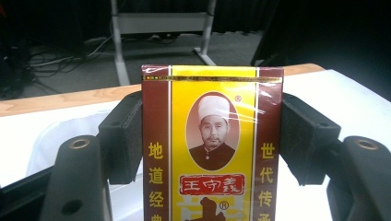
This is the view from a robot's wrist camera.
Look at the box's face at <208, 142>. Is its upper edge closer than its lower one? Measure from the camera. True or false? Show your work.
Normal (right, down, forward): x=0.01, y=0.08, z=-1.00
Result: true

